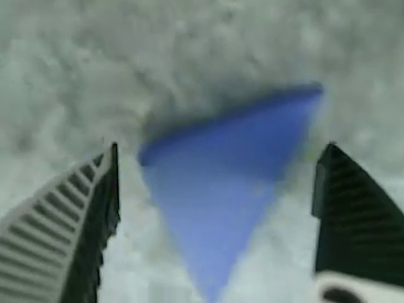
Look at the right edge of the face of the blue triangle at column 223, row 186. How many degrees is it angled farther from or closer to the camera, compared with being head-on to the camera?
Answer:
farther by 4°
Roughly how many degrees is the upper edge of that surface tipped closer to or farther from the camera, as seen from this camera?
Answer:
closer by 44°
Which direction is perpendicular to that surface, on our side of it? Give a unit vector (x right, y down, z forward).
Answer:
(0.01, 0.64, -0.77)
